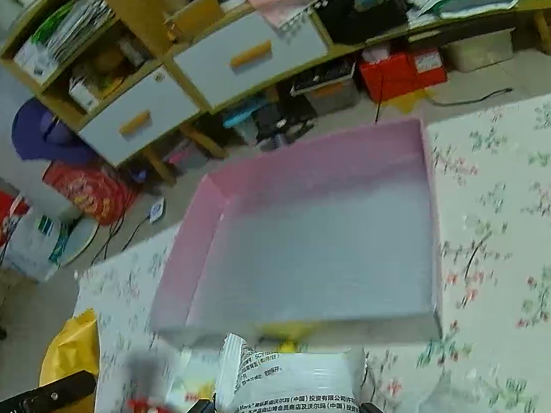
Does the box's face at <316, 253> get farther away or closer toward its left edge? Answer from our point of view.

Farther away

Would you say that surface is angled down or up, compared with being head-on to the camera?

Up

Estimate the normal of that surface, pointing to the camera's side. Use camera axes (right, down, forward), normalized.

(-0.49, -0.63, -0.61)

